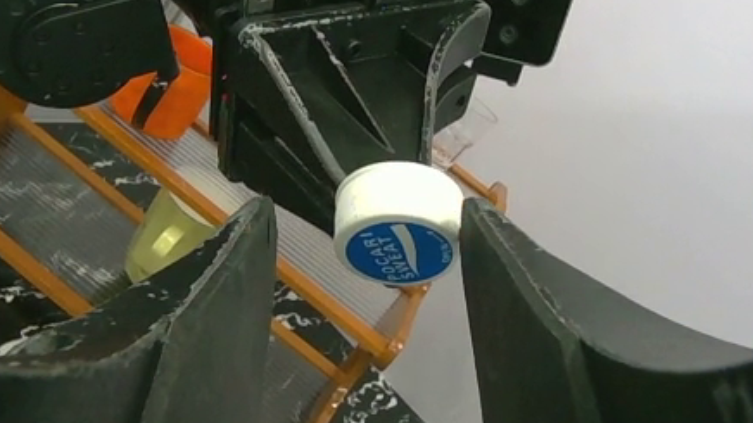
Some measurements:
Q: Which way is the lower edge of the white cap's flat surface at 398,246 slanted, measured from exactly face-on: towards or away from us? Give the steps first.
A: Normal (right, down, forward): [-0.09, 0.75, -0.65]
Result: away
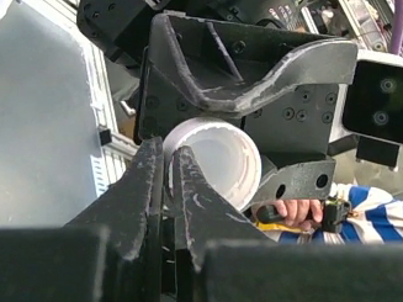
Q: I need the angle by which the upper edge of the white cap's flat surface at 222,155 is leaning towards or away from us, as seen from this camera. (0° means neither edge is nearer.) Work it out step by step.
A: Normal (right, down, forward): [0.32, -0.02, -0.95]
Result: away by 1 deg
